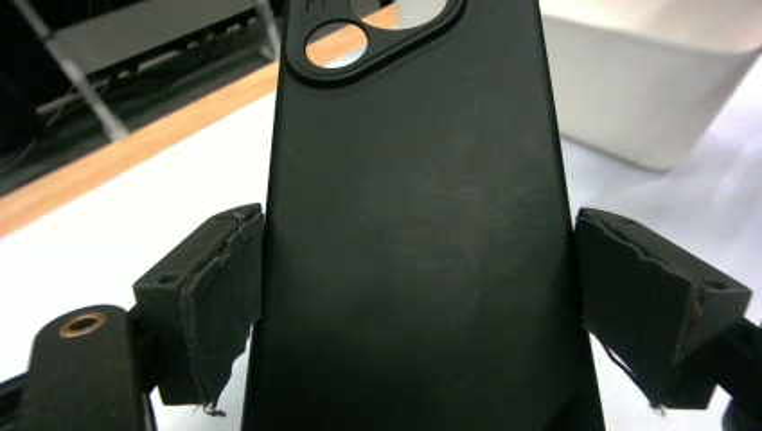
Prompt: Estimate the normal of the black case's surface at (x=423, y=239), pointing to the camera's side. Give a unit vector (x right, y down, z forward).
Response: x=0.00, y=-0.29, z=-0.96

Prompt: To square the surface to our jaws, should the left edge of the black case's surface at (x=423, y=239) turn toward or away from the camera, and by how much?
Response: 0°.

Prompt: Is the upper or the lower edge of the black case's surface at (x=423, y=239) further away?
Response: The upper edge.

